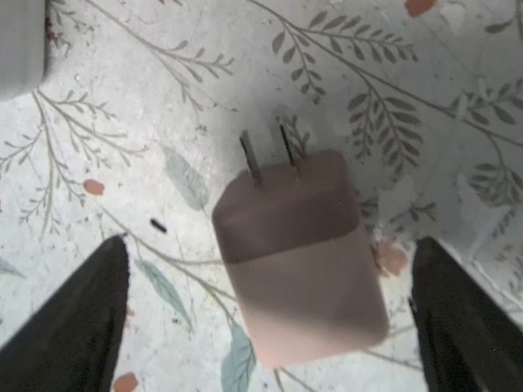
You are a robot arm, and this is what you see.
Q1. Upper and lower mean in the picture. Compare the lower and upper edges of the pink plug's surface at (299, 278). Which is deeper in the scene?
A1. Lower

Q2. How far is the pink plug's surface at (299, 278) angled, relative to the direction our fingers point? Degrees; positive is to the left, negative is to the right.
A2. 5

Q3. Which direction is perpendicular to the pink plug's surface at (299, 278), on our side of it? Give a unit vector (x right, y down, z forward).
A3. (-0.11, 0.42, -0.90)

